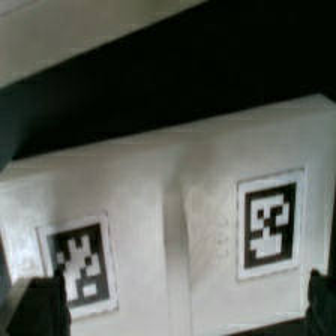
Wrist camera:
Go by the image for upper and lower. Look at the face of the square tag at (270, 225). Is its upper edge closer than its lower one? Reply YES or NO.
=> YES
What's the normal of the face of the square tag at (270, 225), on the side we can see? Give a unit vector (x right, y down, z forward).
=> (0.06, 0.36, -0.93)
